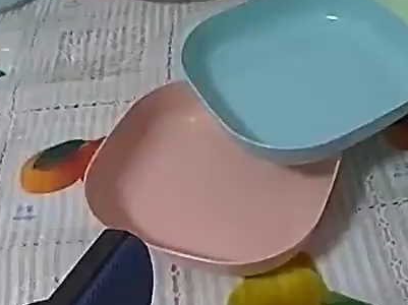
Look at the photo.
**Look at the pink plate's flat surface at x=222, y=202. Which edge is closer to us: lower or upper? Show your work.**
Normal (right, down, forward): x=-0.18, y=-0.64, z=-0.75
Result: Lower.

